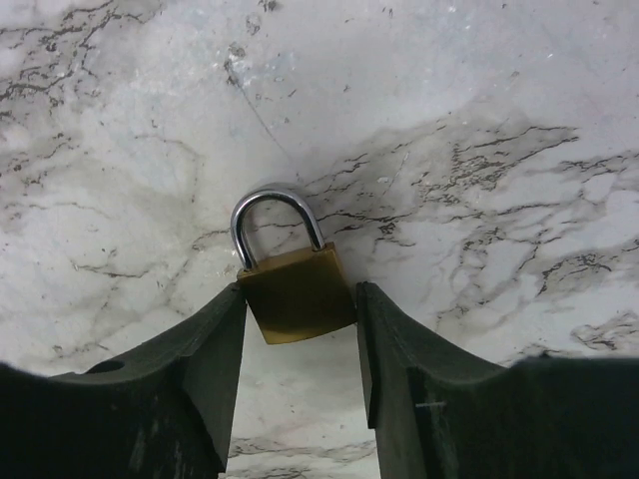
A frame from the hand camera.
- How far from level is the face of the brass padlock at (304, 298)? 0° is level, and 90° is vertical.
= 2 degrees.
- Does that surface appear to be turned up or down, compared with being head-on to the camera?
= Down.
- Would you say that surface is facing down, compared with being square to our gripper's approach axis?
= No.
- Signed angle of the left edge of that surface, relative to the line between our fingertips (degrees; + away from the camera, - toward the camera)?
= 1
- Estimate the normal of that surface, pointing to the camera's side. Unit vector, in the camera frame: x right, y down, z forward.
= (-0.02, 0.39, -0.92)
